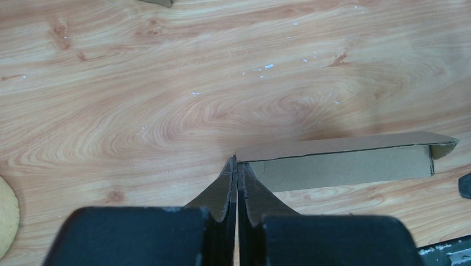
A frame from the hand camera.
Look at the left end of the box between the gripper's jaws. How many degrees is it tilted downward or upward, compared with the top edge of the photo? 6 deg down
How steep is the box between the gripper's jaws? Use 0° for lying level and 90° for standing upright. 1 deg
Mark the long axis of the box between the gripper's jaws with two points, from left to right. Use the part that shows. x=237, y=173 and x=460, y=150
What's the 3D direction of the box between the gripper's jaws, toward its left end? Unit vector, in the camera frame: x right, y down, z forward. x=-1.00, y=0.09, z=-0.03
